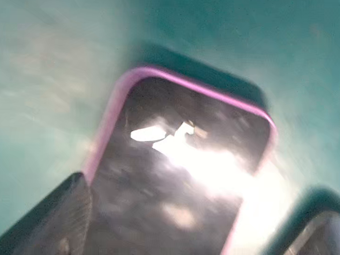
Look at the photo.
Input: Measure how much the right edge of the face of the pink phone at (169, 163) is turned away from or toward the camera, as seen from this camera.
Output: 0°.
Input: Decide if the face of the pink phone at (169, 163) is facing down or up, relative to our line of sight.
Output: Down.
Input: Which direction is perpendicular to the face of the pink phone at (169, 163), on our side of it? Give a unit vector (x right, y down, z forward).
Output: [0.00, 0.44, -0.90]
